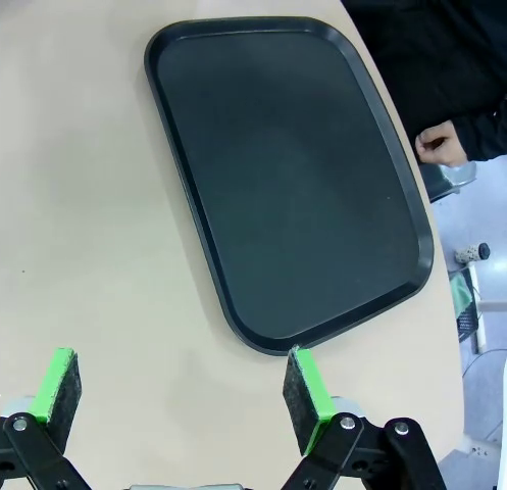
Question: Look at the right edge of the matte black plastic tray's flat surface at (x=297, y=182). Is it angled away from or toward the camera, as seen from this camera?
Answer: Away

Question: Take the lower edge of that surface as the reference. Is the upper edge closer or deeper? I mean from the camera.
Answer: Deeper

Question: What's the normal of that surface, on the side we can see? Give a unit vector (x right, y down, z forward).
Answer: x=0.35, y=-0.13, z=-0.93

